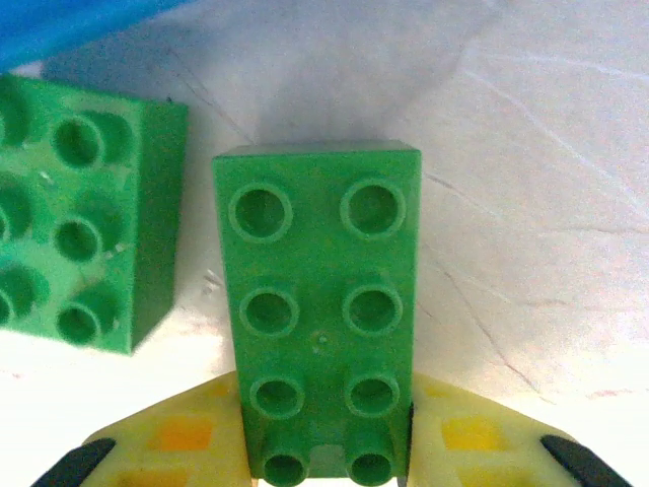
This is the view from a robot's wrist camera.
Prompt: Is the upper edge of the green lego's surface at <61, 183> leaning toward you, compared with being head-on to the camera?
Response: Yes.

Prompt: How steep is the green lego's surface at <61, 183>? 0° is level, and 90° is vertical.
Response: 2 deg.

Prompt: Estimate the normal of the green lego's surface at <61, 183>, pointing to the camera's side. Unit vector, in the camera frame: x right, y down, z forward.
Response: (-0.05, 0.26, -0.96)

